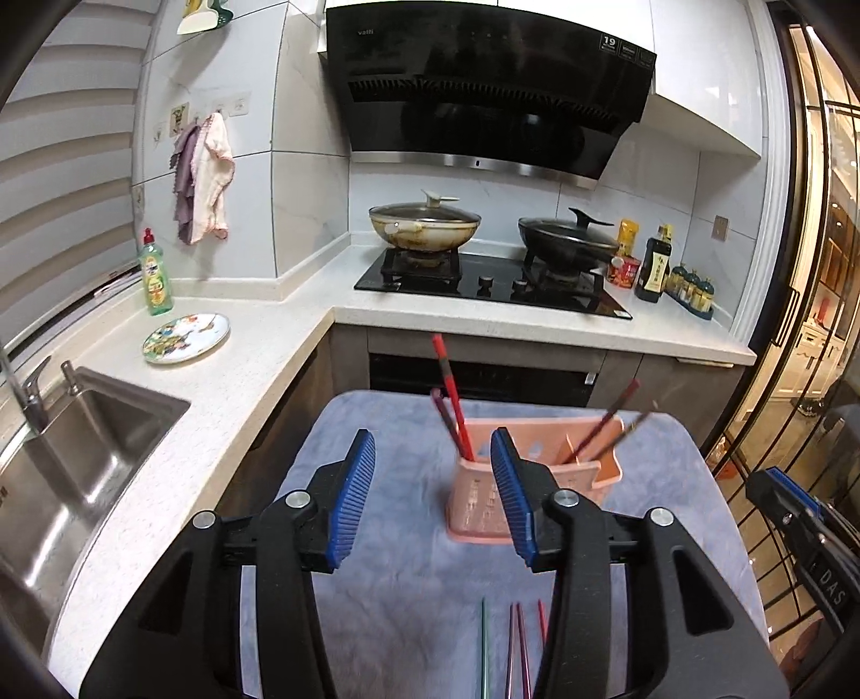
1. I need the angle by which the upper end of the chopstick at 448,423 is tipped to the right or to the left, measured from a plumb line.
Left by 23 degrees
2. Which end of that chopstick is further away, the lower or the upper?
Lower
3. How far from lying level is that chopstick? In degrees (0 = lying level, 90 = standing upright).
67 degrees
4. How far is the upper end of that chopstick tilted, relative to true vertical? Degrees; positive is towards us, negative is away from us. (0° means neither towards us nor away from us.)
3
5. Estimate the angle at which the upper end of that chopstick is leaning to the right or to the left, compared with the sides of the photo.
Left by 25 degrees
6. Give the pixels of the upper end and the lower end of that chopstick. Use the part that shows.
433,388 and 465,458
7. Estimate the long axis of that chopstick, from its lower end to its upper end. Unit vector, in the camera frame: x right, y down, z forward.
[-0.35, -0.81, -0.47]
